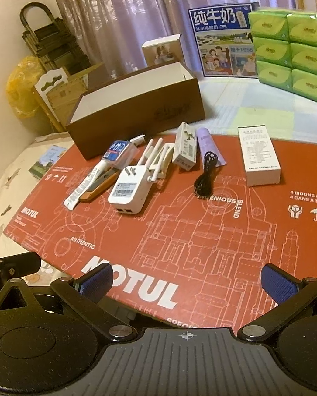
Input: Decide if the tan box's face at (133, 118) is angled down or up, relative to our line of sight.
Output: down
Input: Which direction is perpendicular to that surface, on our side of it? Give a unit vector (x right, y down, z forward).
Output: [0.13, 0.71, -0.69]
